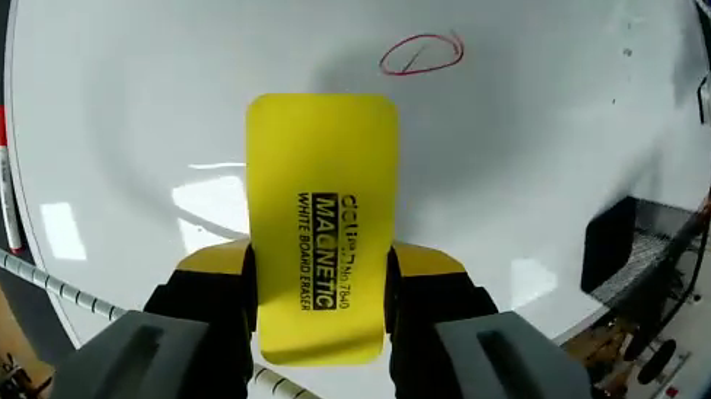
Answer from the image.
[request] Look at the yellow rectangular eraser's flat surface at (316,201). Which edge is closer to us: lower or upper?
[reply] The upper edge
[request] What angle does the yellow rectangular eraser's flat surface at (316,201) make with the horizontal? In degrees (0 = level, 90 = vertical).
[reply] 3 deg
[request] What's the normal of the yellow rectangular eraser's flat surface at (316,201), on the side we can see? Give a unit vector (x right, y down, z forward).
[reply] [0.14, 0.27, -0.95]
